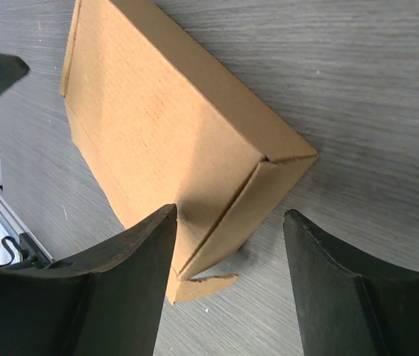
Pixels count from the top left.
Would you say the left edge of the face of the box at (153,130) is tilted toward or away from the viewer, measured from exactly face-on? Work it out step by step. Normal (right, down, forward): (-0.70, 0.14, -0.69)
Result: Away.
